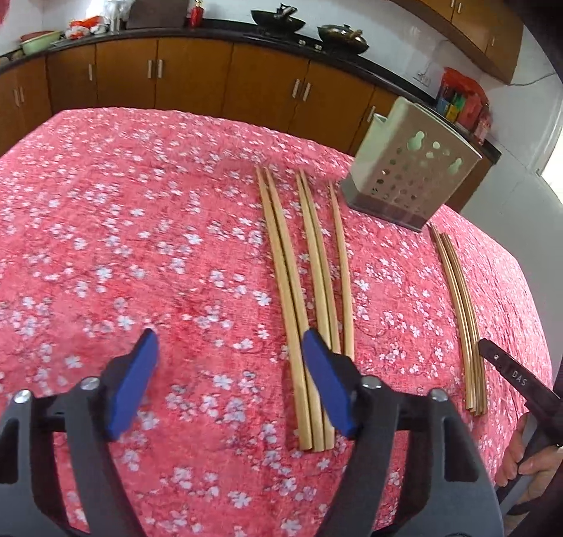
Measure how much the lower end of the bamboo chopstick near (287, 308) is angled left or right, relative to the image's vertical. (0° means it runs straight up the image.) right by 10°
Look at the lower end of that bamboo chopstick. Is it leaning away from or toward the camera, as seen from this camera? toward
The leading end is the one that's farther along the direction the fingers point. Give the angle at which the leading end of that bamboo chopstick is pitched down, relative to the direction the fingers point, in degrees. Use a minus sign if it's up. -39
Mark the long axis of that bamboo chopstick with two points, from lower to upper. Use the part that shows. (306, 450) and (258, 167)
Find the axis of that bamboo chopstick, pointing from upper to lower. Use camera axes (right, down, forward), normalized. (0.16, 0.81, -0.56)
